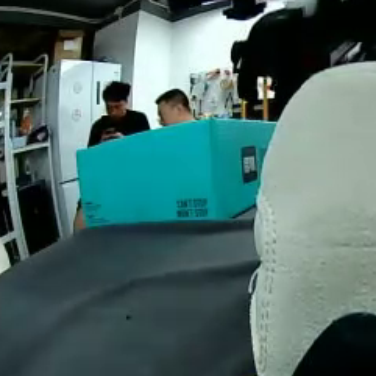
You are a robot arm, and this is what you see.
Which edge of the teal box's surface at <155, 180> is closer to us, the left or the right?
Right
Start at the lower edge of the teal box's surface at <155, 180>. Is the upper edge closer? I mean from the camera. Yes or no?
Yes
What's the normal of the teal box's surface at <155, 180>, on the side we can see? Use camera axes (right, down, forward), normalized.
(-0.56, 0.18, -0.81)
